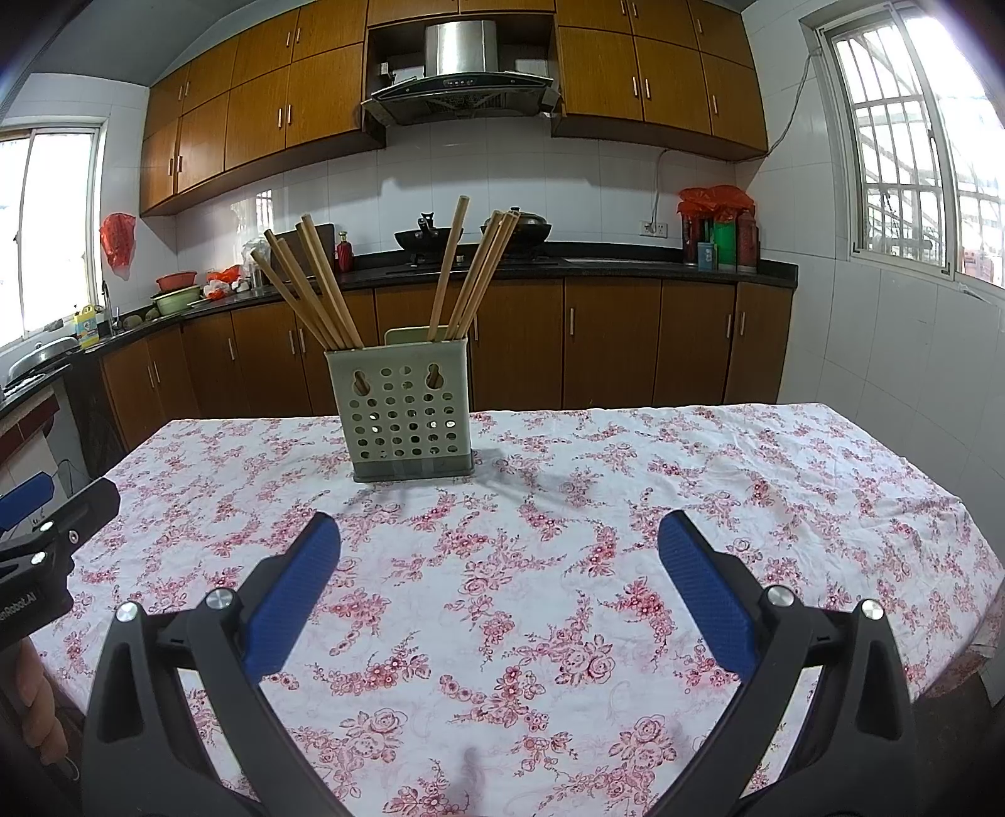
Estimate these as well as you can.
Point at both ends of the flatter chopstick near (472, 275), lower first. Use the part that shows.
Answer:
(447, 339) and (499, 211)
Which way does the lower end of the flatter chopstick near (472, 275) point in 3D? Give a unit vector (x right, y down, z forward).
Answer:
x=-0.38, y=0.72, z=0.58
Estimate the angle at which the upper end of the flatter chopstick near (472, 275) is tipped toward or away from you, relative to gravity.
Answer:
17° toward me
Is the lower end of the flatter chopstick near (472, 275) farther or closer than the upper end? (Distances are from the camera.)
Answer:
farther
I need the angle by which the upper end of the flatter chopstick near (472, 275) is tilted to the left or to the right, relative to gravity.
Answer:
23° to the right
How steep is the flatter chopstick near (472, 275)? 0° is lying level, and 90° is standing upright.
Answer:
62°
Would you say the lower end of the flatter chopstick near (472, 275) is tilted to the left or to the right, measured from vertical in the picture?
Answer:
to the left
